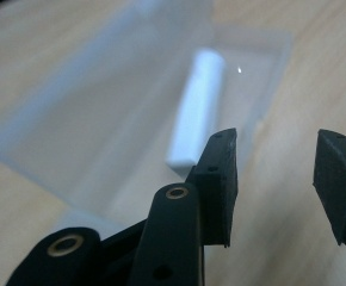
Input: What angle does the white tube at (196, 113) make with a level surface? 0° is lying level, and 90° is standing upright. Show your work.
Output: Ends: upper (214, 50); lower (178, 174)
Axis, lower to upper (right, down, forward): (0.27, -0.86, 0.44)
Up: (-0.34, -0.55, -0.76)
Result: 2°
